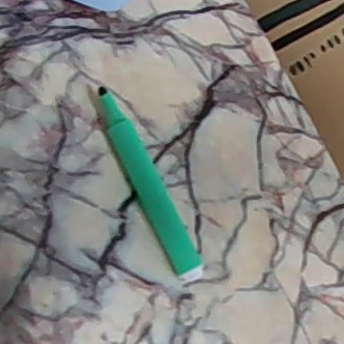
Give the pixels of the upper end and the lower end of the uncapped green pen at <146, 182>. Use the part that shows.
<100, 87> and <194, 278>
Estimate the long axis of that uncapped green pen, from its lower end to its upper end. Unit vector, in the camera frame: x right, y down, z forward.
(-0.44, -0.89, 0.10)
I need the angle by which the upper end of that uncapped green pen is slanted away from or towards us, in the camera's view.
Away by 6°.
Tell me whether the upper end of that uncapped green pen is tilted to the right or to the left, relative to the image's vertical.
Left.
